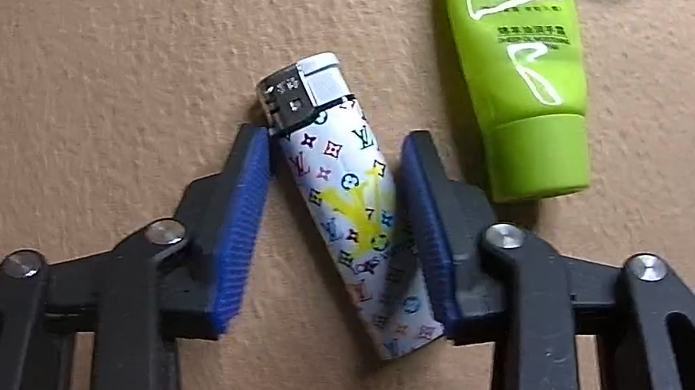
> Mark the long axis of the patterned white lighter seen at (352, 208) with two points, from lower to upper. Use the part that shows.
(412, 353) and (296, 61)
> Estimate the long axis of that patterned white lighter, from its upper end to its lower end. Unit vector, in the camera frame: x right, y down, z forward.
[0.36, 0.93, 0.11]
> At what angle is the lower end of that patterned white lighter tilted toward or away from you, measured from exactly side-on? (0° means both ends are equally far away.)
Away from me by 9°
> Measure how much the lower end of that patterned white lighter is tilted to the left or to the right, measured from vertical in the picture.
To the right by 22°
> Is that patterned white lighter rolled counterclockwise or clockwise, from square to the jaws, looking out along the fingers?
Counterclockwise
